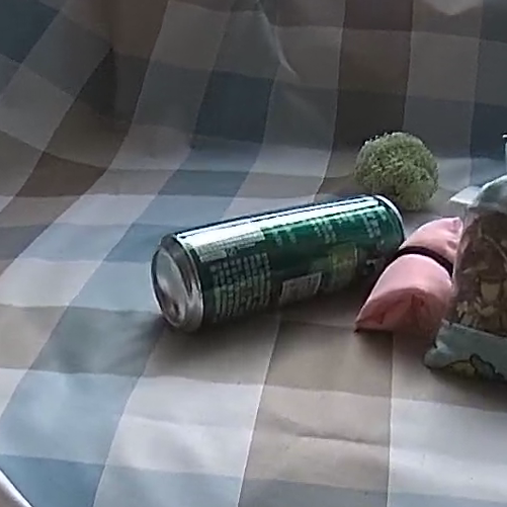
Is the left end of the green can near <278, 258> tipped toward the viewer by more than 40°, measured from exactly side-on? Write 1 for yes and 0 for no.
0
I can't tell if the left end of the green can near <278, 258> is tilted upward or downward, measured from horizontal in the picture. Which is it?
Down
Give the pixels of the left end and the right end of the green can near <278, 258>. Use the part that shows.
<155, 293> and <403, 228>
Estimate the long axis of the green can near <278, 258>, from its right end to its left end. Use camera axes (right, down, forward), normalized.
[-0.86, 0.23, -0.45]
